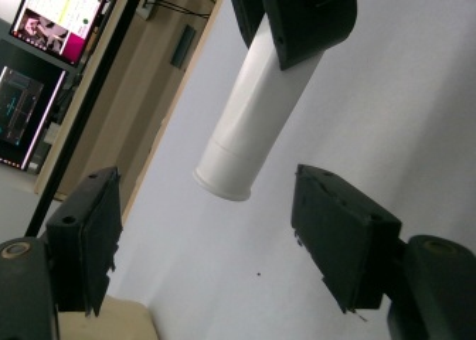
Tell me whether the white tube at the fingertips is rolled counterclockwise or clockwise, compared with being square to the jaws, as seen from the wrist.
Clockwise.
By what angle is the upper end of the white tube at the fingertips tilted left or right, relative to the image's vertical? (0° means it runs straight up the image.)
25 deg right.
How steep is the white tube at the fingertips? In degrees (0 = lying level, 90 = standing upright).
10 deg.
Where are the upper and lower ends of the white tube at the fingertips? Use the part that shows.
(x=293, y=26) and (x=215, y=194)
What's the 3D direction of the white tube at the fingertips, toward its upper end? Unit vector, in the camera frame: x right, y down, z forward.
(0.41, -0.87, -0.28)
